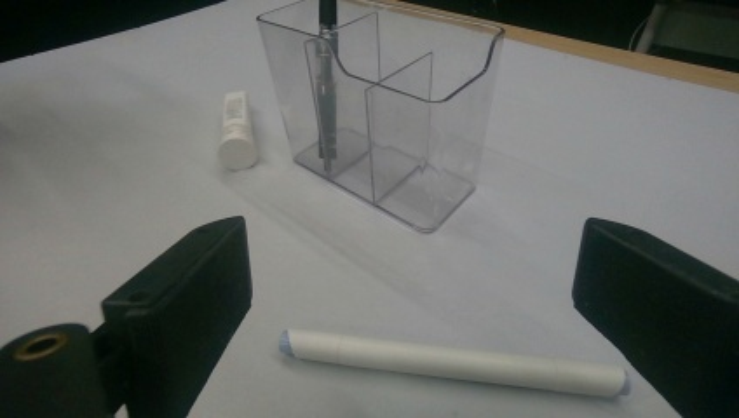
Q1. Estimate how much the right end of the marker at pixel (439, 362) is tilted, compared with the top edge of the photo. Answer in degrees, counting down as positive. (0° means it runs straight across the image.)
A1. 7

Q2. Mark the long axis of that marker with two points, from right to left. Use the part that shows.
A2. (627, 385) and (279, 342)

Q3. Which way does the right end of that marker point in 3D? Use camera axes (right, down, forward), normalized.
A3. (0.99, 0.07, -0.14)

